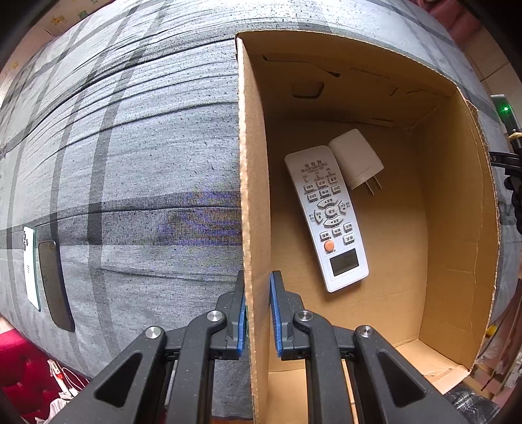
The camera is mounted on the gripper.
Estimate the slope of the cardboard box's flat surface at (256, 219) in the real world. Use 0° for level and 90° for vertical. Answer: 75 degrees
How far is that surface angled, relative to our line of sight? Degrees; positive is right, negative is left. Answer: 74
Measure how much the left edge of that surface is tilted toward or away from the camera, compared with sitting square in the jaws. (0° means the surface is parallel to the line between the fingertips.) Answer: Toward the camera by 73 degrees
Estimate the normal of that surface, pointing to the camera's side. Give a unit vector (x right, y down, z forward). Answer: (0.96, -0.07, -0.26)
